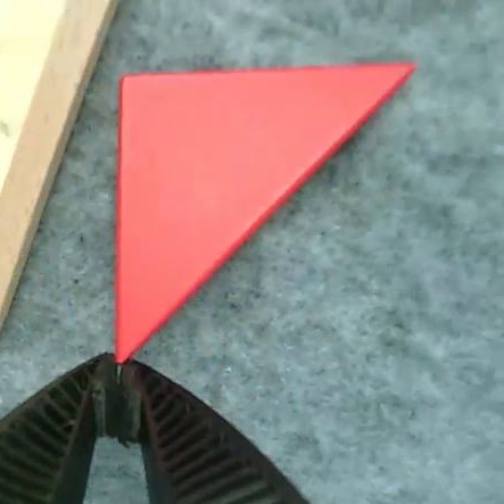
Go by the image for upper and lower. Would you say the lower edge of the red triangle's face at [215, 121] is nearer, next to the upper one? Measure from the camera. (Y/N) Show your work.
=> Normal (right, down, forward): (0.04, -0.13, -0.99)
Result: Y
